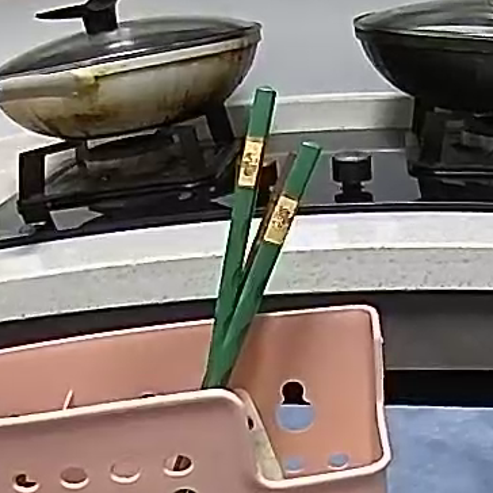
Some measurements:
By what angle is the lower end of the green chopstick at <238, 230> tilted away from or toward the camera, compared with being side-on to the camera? 1 degree away from the camera
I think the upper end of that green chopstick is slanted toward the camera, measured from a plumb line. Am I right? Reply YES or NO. NO
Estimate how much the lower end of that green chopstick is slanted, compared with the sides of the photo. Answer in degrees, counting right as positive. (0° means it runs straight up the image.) -10
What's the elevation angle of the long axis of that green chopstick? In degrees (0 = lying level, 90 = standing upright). 67 degrees
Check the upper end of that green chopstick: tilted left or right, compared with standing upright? right
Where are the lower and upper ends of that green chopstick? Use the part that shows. <214, 376> and <265, 86>
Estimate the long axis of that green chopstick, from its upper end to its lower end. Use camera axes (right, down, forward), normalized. x=-0.16, y=0.99, z=0.03
